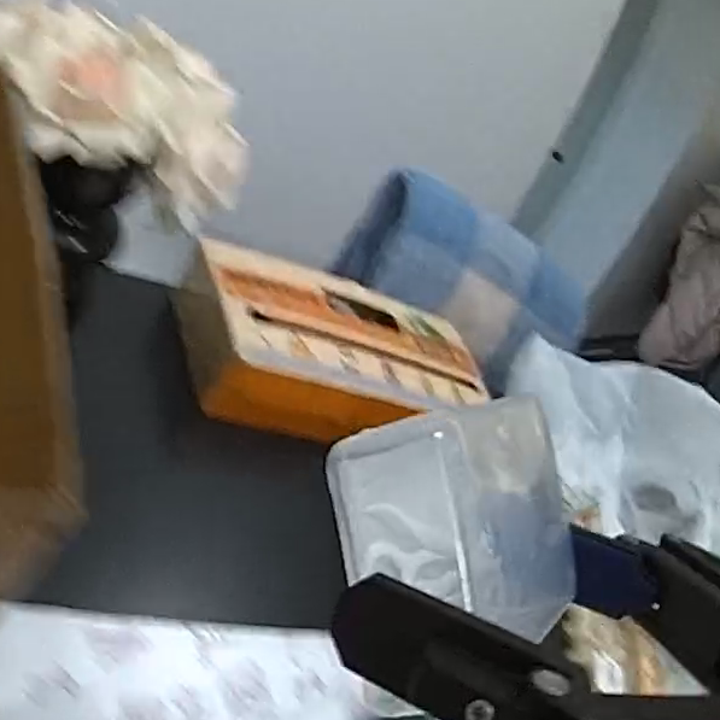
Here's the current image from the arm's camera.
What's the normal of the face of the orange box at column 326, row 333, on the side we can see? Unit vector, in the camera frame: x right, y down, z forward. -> x=0.59, y=-0.64, z=-0.50
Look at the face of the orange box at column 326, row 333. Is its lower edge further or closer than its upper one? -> Closer
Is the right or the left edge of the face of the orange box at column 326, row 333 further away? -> The right edge
